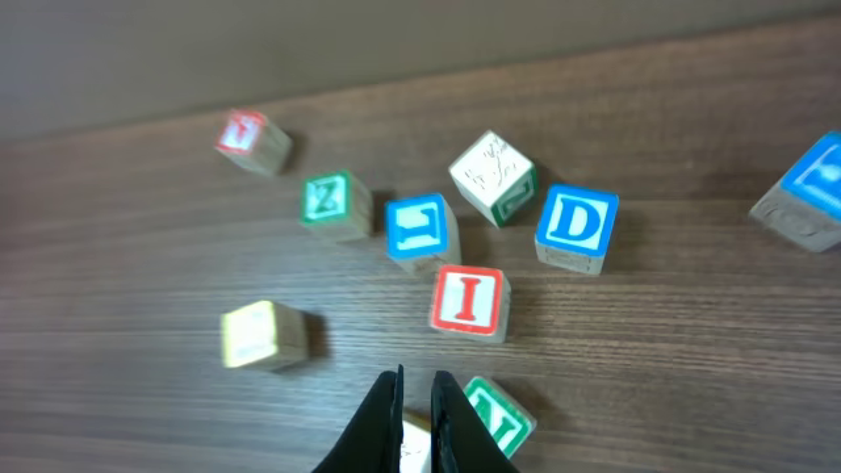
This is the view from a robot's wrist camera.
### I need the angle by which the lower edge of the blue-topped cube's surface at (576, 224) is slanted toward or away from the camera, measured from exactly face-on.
21 degrees toward the camera

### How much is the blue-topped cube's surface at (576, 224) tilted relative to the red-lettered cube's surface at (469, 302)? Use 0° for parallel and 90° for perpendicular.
1 degree

